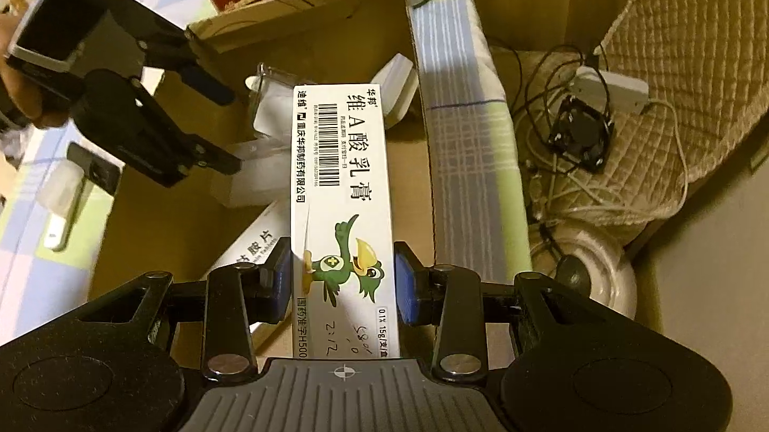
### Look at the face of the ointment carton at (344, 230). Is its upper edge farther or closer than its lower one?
farther

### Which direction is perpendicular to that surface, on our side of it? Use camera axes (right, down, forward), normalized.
x=0.08, y=-0.26, z=-0.96

